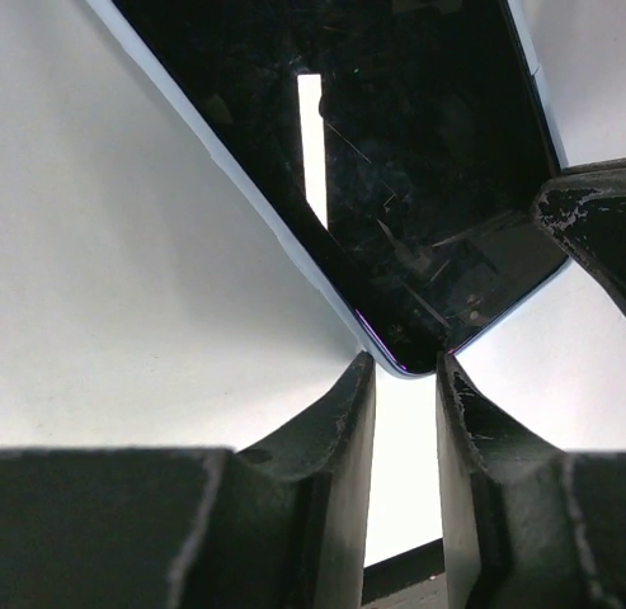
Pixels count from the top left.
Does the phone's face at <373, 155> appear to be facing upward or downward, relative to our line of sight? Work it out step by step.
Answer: Normal (right, down, forward): [0.22, 0.42, -0.88]
Result: downward
